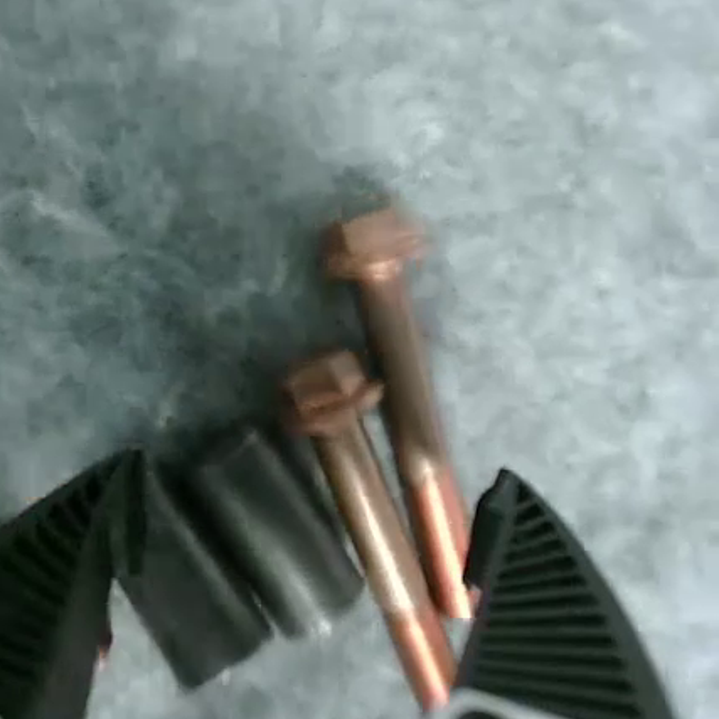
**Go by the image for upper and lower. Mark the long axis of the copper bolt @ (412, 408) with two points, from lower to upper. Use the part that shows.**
(462, 619) and (368, 213)

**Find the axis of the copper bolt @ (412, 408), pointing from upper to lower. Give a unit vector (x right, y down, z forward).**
(0.22, 0.96, 0.18)

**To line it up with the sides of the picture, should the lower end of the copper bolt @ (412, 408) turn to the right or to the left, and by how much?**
turn it 13° to the left

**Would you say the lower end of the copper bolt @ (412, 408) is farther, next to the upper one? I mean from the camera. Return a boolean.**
true

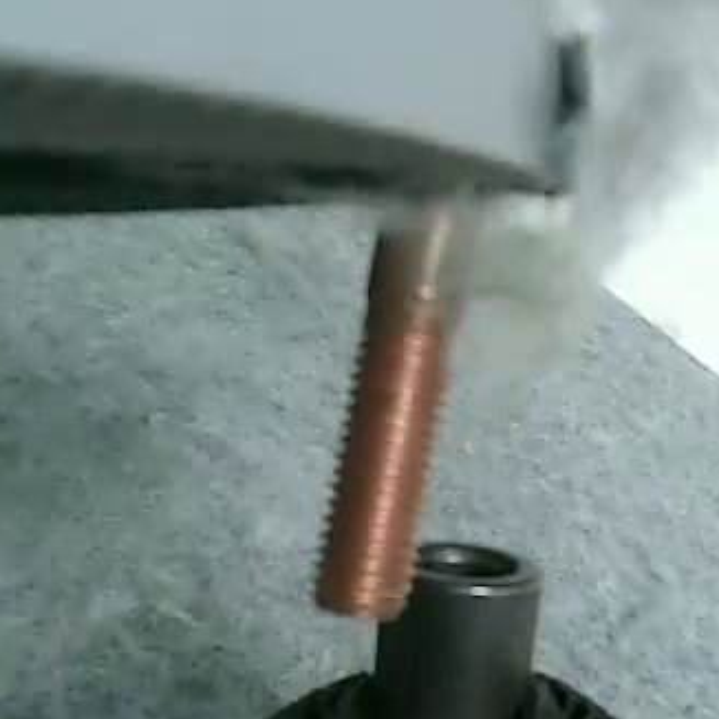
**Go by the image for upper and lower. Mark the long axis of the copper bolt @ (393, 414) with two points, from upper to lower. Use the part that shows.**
(427, 204) and (361, 617)

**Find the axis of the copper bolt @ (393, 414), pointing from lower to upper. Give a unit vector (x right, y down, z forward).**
(0.16, -0.99, -0.02)

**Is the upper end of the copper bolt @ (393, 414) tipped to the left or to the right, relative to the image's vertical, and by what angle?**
9° to the right

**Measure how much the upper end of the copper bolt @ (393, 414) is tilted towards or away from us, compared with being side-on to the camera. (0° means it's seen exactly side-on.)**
4° towards us

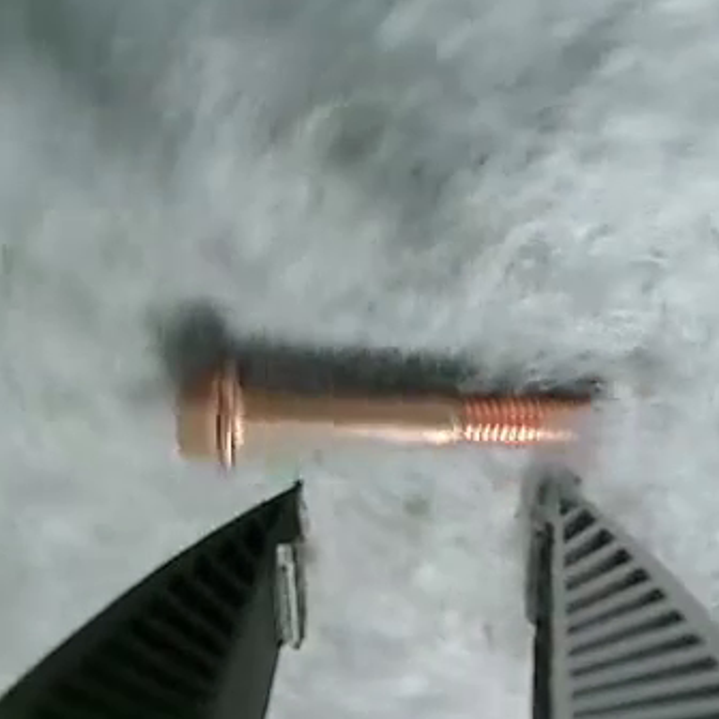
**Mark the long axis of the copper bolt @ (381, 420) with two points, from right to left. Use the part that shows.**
(589, 424) and (178, 416)

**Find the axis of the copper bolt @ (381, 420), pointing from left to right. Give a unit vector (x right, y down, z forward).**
(1.00, 0.02, -0.02)

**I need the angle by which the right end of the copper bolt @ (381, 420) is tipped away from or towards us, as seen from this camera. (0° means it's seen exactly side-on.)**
0°

